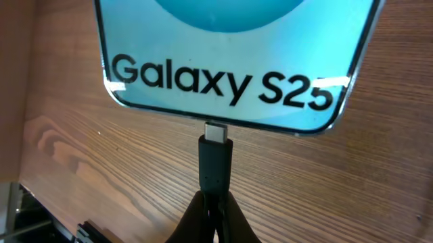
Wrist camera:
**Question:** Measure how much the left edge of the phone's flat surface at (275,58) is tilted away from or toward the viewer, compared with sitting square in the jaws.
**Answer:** 16° away.

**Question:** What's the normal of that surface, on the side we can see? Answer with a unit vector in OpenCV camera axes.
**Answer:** (-0.28, 0.35, -0.89)

